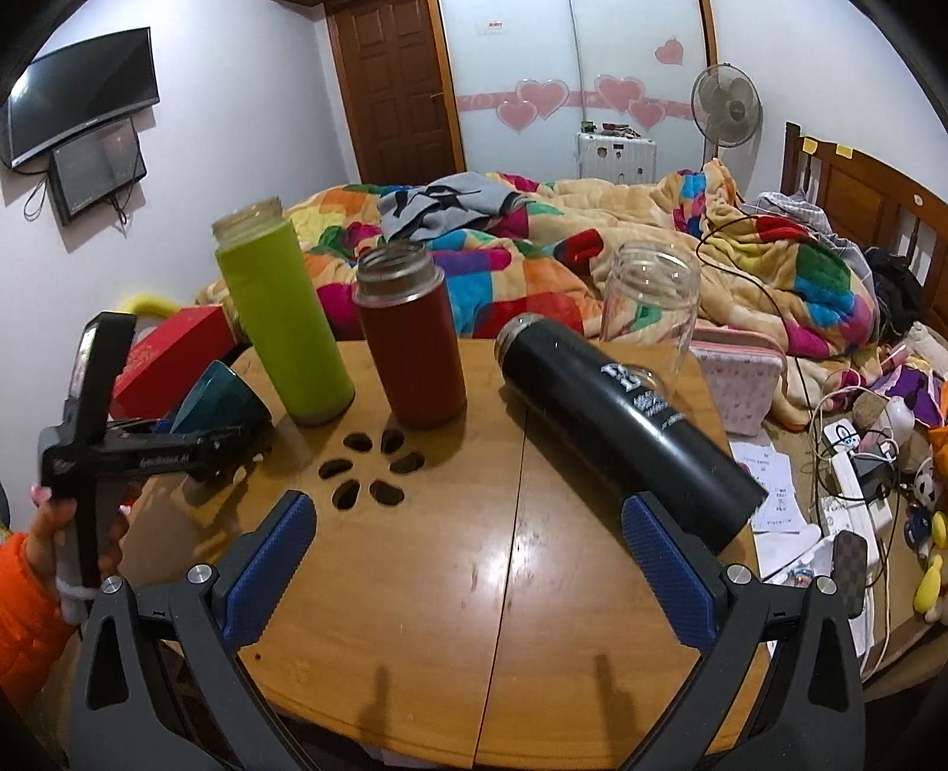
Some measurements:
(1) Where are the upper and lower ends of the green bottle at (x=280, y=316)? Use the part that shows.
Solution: (x=242, y=209) and (x=329, y=420)
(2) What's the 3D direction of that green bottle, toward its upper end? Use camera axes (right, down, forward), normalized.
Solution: [-0.11, -0.76, -0.64]
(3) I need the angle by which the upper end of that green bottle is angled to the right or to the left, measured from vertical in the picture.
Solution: 22 degrees left
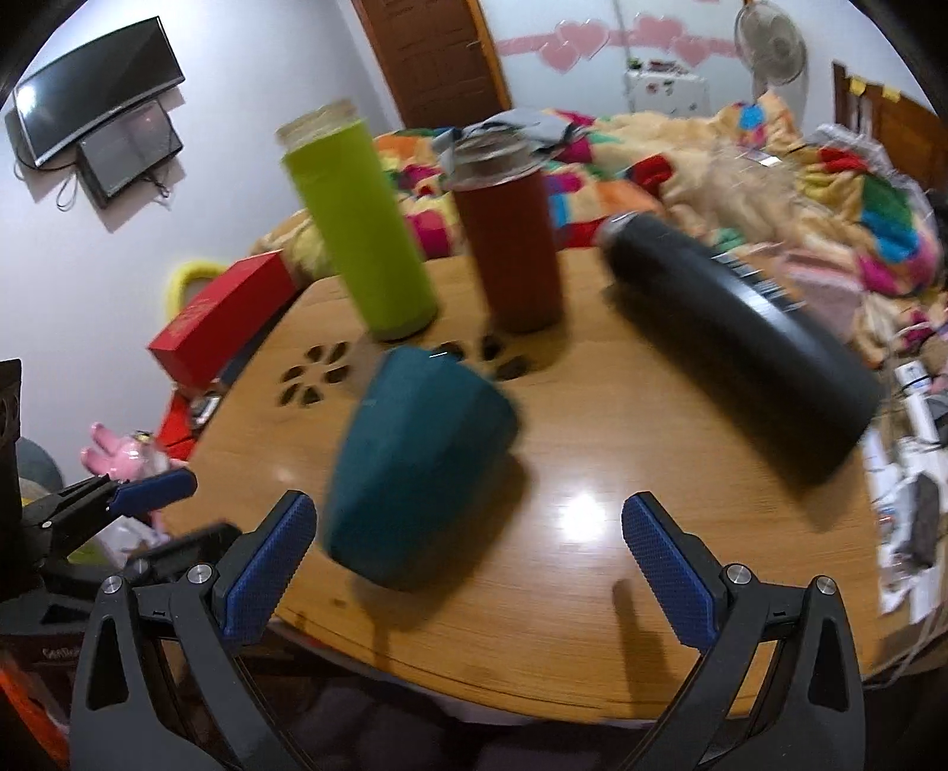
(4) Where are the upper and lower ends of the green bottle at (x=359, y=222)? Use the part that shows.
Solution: (x=310, y=112) and (x=412, y=334)
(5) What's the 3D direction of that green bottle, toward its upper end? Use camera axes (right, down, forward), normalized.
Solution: [-0.25, -0.66, -0.71]
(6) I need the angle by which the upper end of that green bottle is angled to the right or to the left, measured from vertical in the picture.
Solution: 25 degrees left
